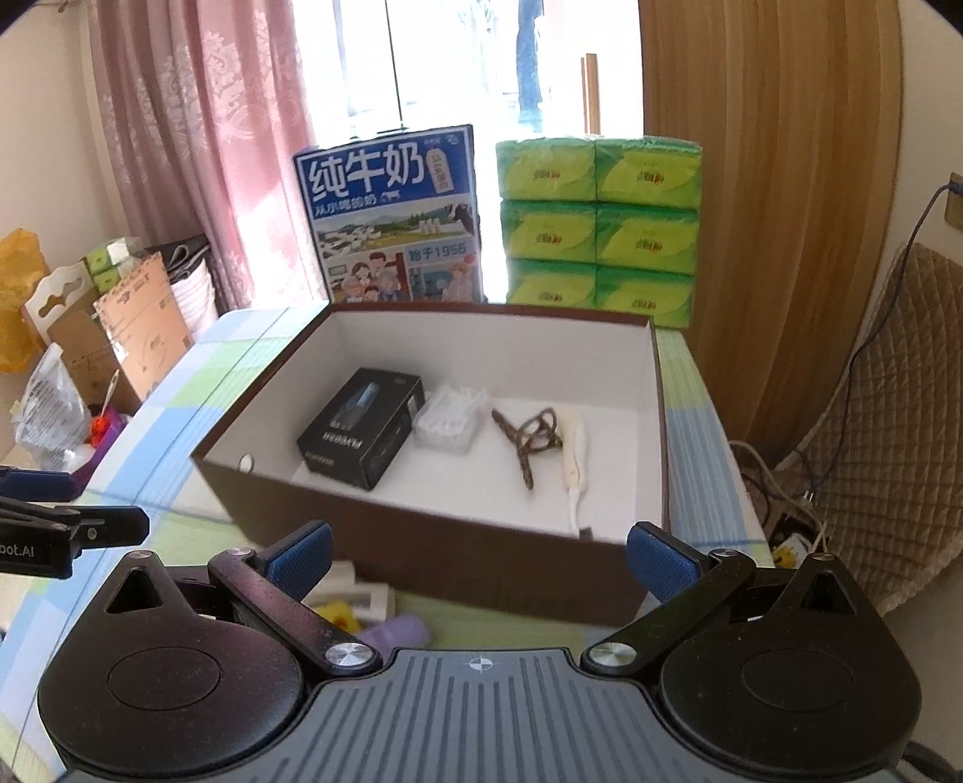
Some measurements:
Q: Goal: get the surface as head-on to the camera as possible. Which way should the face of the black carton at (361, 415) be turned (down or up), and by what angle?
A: Turn it 49° down.
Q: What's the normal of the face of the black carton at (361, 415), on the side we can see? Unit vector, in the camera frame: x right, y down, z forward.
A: x=-0.06, y=-0.77, z=-0.63
